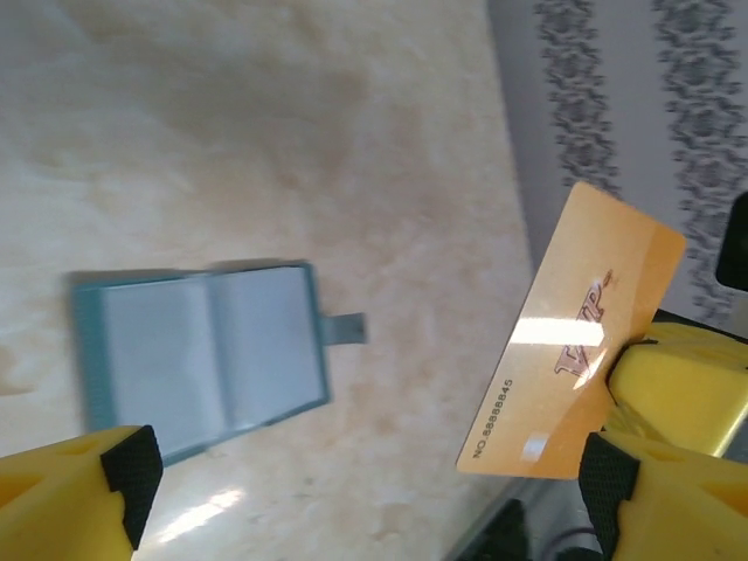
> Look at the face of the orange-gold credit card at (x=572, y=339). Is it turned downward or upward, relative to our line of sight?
downward
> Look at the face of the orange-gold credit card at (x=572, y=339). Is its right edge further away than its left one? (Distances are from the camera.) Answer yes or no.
yes
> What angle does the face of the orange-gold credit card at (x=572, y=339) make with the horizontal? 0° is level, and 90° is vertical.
31 degrees
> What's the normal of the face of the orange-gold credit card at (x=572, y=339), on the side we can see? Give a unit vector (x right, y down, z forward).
x=0.39, y=0.26, z=-0.88
